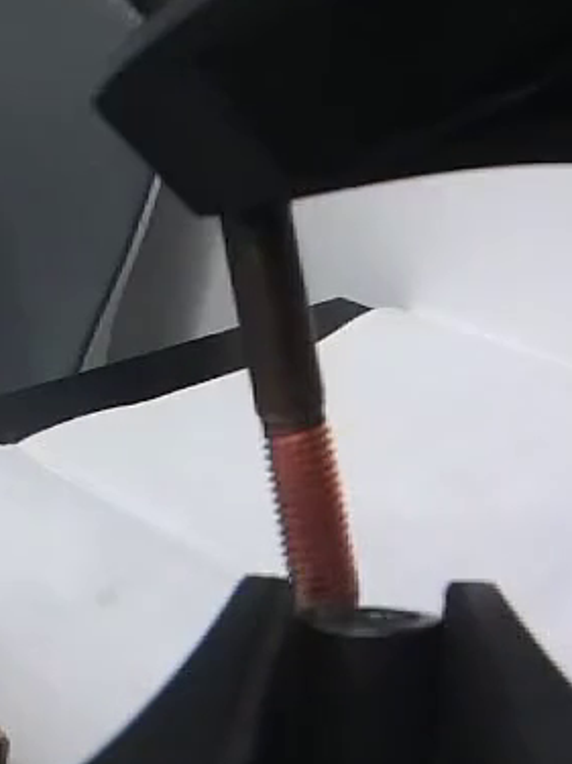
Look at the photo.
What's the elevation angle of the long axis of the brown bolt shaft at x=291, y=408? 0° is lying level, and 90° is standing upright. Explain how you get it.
Ends: upper x=250, y=208; lower x=332, y=608
Axis, lower to upper (right, down, forward): x=-0.20, y=-0.98, z=-0.06
Up: x=0.05, y=-0.92, z=-0.39
Result: 66 degrees.
